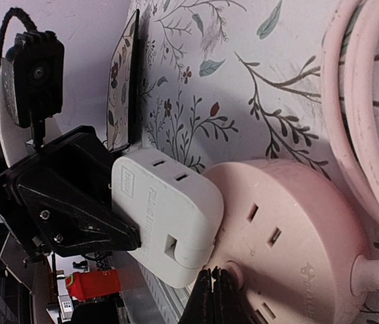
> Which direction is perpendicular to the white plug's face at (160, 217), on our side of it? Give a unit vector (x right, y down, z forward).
[-0.59, 0.27, -0.76]
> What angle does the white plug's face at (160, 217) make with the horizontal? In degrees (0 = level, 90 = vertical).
28 deg.
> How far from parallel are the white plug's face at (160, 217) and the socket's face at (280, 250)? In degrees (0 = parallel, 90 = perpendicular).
26 deg.
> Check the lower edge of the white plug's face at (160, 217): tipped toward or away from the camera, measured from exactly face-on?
Away.
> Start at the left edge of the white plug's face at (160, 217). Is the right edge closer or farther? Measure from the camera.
Closer.
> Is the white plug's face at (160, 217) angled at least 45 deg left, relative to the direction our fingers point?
No.
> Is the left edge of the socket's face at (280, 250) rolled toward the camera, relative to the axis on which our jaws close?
No.
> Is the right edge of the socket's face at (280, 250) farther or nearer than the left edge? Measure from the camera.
Nearer.
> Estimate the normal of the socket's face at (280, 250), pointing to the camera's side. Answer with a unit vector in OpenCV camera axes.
[-0.86, 0.03, -0.50]
